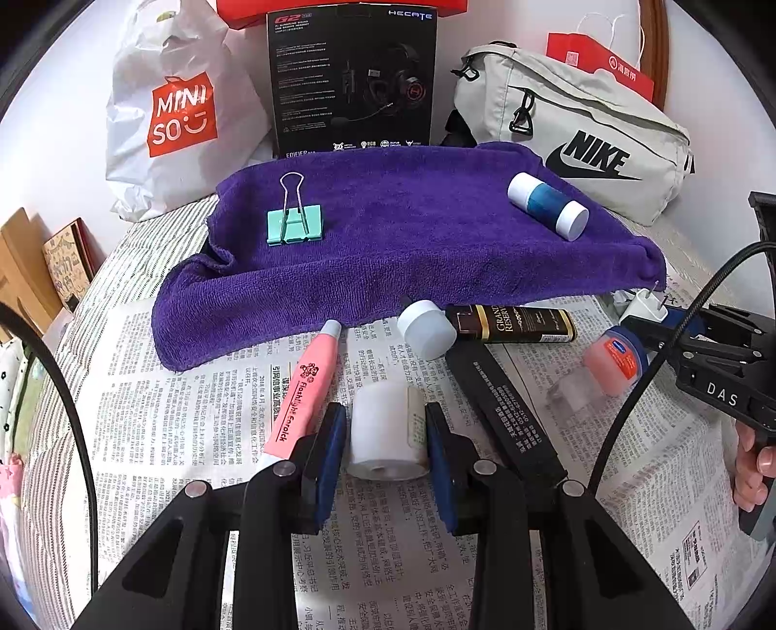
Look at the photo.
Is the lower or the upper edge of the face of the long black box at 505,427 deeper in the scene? upper
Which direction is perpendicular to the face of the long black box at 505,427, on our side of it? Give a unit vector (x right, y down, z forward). x=-0.09, y=-0.68, z=-0.72
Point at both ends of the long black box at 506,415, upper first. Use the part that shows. 457,343 and 552,489
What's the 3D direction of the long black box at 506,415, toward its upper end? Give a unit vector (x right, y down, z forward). x=-0.37, y=-0.65, z=0.67
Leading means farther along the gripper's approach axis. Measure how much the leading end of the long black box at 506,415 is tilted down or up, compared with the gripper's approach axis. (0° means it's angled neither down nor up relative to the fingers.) up by 32°
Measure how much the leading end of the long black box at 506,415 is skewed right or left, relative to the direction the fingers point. left by 25°
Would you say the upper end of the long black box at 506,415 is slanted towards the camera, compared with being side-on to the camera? no
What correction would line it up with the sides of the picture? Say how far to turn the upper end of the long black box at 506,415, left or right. turn it right by 33°
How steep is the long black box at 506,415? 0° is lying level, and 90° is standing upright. 1°
